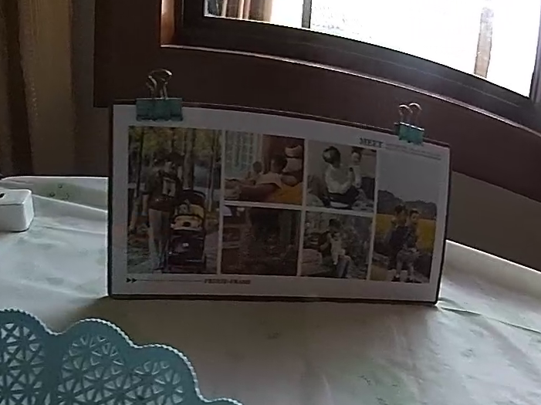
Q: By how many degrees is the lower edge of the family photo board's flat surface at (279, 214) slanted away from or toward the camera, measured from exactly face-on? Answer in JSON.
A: {"direction": "away", "degrees": 5}
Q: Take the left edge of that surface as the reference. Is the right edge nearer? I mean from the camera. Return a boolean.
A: False
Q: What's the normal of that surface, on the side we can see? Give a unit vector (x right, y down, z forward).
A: [0.33, 0.05, -0.94]
